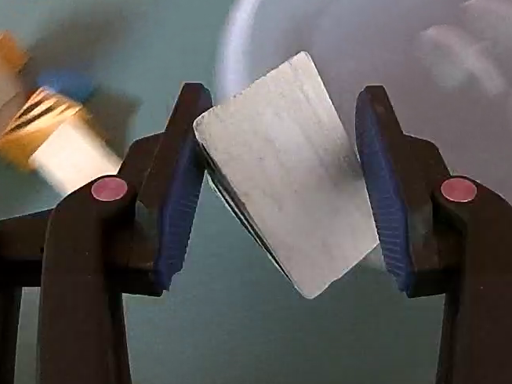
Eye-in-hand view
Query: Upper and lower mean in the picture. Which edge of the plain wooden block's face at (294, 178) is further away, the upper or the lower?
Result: lower
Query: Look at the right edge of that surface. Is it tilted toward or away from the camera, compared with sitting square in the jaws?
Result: away
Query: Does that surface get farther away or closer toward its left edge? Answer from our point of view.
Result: closer
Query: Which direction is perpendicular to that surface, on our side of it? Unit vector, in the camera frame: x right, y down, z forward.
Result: (0.31, 0.28, -0.91)
